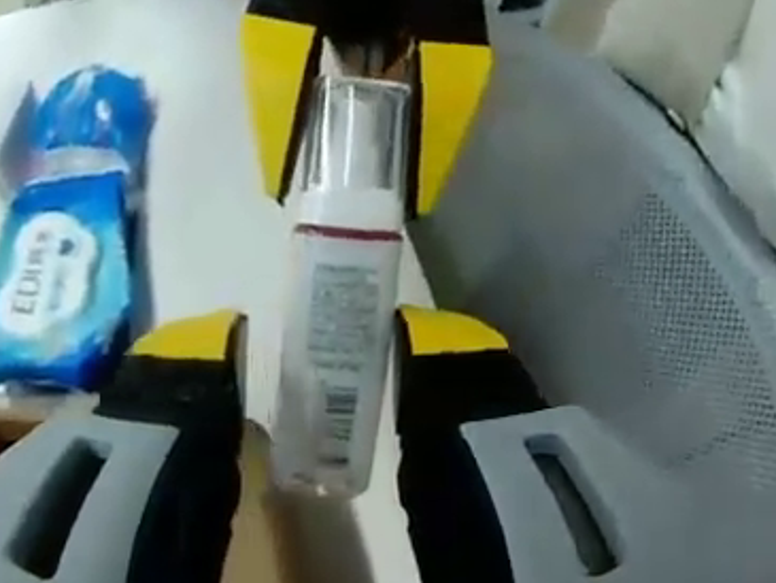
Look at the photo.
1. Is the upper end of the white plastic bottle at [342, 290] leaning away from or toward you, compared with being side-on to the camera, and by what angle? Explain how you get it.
Ends: upper [364, 79]; lower [314, 495]
Axis, lower to upper (right, down, forward): (0.10, -0.99, -0.12)
Result: 9 deg toward
